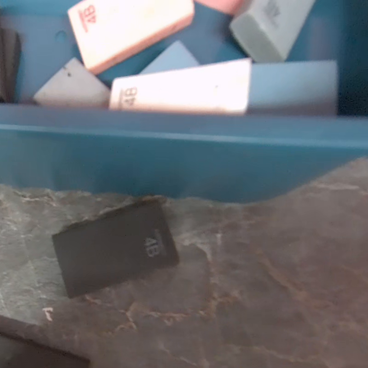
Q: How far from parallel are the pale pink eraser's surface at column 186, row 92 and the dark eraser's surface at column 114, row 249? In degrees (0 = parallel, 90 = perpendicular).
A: 17 degrees
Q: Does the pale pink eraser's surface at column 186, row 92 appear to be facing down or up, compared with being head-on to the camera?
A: up
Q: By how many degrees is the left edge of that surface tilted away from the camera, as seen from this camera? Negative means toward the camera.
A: 4
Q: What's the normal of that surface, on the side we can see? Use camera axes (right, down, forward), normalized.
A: (-0.03, -0.38, -0.93)
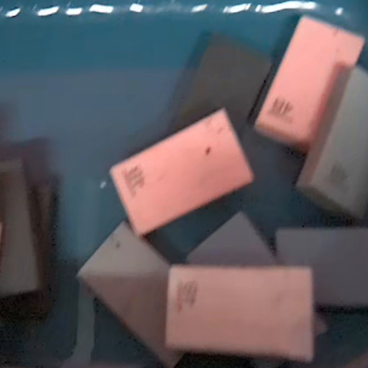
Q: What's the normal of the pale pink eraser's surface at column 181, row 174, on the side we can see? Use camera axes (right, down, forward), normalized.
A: (-0.11, -0.02, -0.99)
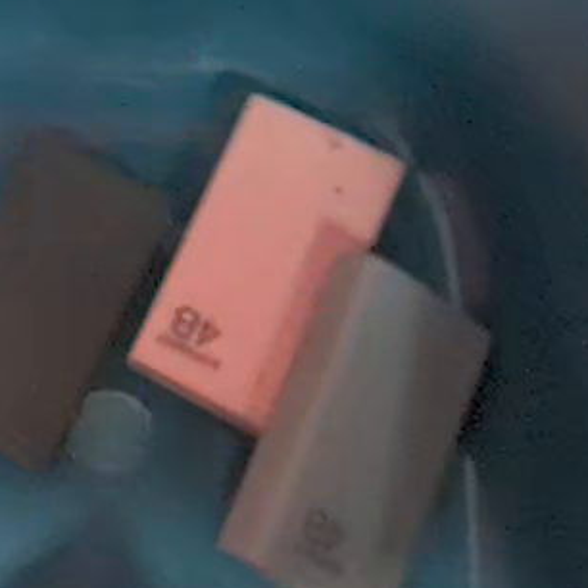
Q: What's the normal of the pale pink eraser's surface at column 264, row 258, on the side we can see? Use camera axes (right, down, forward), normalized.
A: (0.17, -0.21, -0.96)
